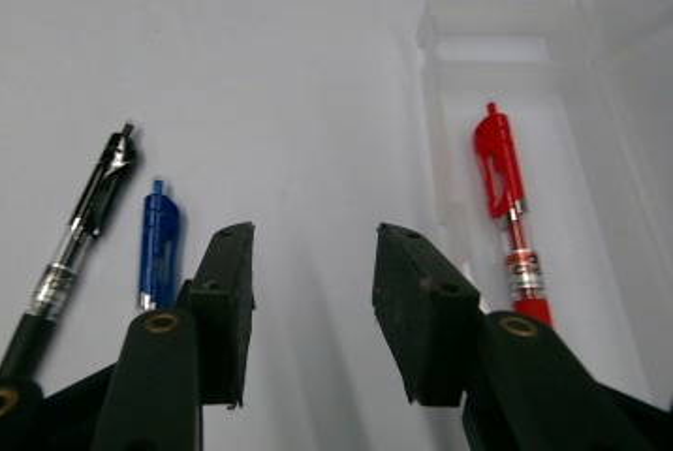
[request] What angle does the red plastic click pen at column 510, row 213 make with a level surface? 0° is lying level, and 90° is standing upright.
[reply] 1 degree.
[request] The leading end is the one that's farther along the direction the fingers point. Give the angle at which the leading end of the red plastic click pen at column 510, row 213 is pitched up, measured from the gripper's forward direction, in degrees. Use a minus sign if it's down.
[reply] 49
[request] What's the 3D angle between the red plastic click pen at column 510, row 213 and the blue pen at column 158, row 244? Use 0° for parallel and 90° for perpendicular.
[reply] 4 degrees.
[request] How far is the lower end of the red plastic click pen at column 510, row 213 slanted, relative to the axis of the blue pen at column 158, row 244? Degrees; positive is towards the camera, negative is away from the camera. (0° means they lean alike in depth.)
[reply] 4
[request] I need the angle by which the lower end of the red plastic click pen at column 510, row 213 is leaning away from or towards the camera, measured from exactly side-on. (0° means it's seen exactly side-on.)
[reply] Towards the camera by 23 degrees.
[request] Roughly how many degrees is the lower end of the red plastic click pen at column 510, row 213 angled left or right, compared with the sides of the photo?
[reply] Right by 13 degrees.
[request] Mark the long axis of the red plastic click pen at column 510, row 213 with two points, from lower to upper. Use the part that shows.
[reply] column 535, row 325 and column 484, row 105
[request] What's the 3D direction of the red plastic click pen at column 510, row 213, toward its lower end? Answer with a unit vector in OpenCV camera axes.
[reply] [0.05, 0.92, -0.38]
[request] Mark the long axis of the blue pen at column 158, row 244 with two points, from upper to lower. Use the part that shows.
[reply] column 162, row 180 and column 155, row 310
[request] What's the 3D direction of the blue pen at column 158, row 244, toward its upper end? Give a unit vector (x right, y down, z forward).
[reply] [-0.10, -0.94, 0.34]
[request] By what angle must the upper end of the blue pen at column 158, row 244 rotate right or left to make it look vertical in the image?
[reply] Turn it left by 3 degrees.
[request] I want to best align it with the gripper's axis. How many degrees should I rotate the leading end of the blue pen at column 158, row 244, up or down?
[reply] Turn it down by 52 degrees.
